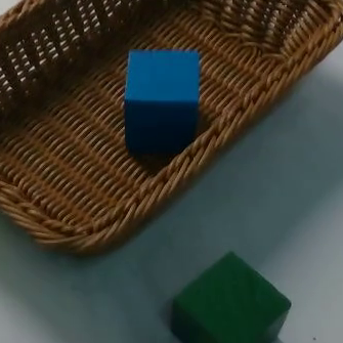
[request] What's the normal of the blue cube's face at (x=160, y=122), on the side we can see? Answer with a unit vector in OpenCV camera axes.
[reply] [-0.04, 0.76, -0.64]
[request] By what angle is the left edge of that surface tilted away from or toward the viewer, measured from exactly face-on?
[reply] away by 4°
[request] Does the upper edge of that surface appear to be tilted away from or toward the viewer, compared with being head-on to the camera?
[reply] toward
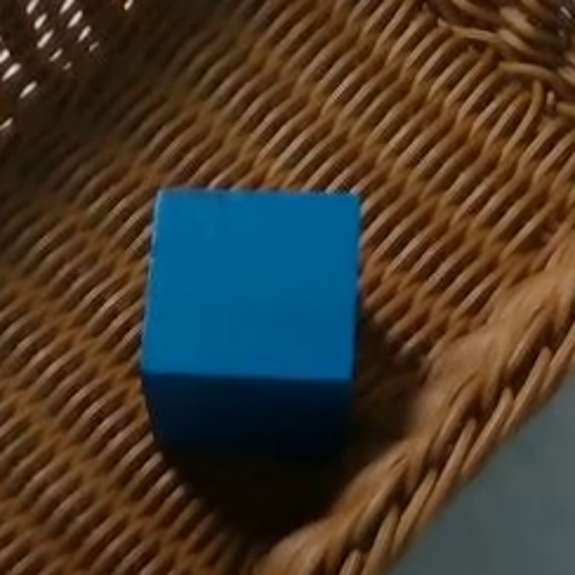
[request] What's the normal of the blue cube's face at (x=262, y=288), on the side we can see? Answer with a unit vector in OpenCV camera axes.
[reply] [0.01, -0.42, -0.91]
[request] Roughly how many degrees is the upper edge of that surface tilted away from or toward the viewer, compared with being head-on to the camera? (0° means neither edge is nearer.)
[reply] away by 25°
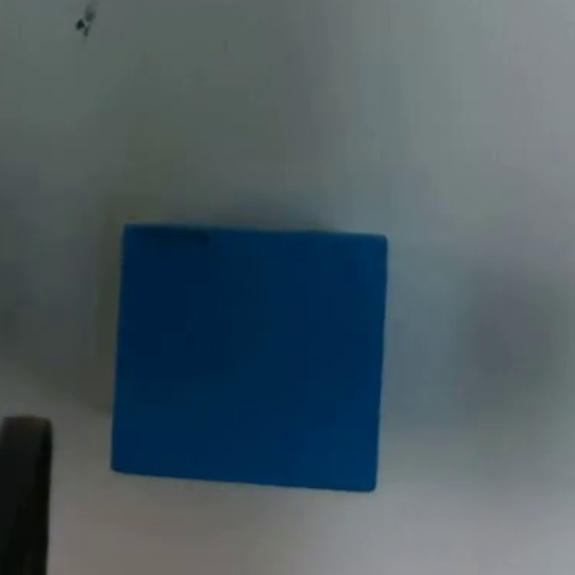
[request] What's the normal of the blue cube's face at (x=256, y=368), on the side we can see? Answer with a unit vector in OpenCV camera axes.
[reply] [0.10, 0.03, -0.99]
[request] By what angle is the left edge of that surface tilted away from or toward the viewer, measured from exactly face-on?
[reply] toward by 4°
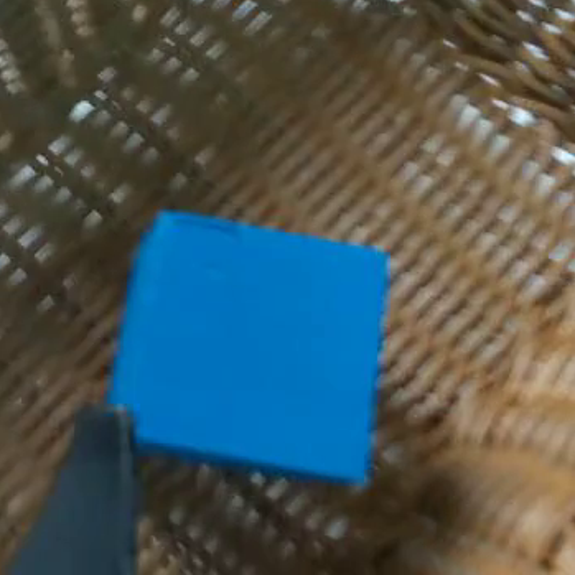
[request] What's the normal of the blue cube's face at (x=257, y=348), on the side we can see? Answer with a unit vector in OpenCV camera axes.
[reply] [0.20, -0.25, -0.95]
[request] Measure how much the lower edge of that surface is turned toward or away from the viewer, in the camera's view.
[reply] toward by 11°
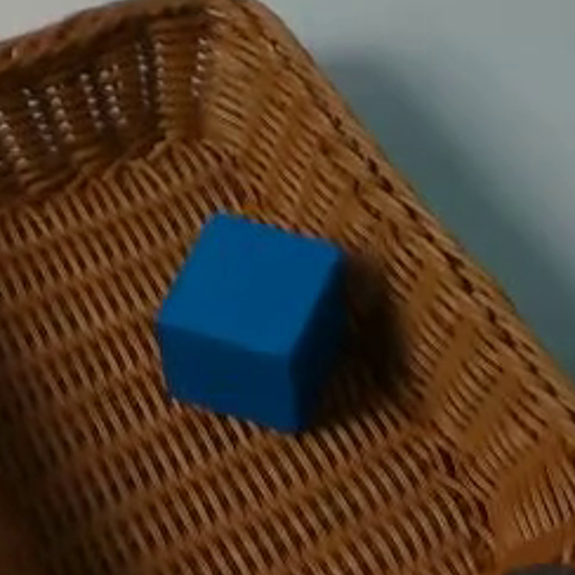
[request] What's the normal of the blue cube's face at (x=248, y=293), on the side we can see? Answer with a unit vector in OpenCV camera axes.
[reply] [-0.05, -0.58, -0.81]
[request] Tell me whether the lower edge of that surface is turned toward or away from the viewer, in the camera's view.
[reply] toward
